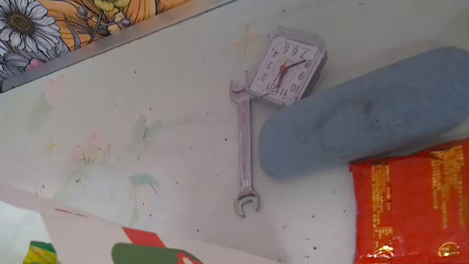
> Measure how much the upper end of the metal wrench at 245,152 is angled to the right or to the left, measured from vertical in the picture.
to the left by 2°
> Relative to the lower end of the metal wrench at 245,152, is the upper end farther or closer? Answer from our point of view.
farther
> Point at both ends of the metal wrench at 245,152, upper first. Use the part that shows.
242,78 and 247,216
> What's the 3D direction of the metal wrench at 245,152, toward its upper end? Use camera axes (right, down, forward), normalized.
x=-0.07, y=-0.85, z=0.52
